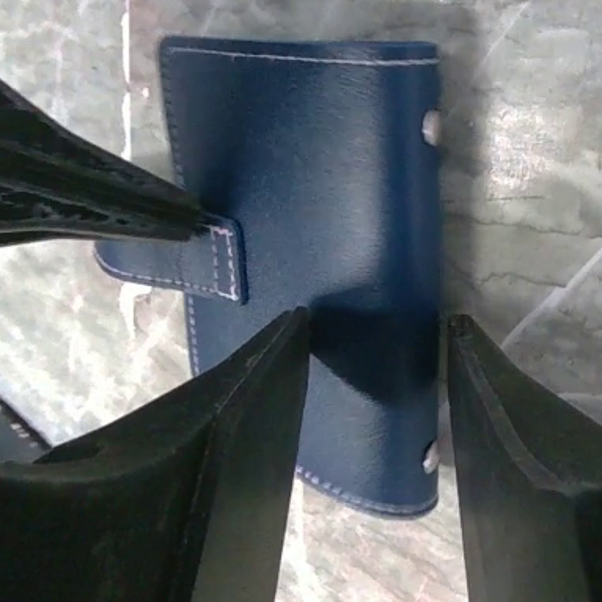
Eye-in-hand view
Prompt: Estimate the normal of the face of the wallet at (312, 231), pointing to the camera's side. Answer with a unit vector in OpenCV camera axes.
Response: (-0.67, 0.35, -0.65)

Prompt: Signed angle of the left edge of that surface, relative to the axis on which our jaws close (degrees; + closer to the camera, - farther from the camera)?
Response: -34

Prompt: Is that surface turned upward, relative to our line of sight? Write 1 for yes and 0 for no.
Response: 0

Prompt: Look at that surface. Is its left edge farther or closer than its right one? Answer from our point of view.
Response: Farther

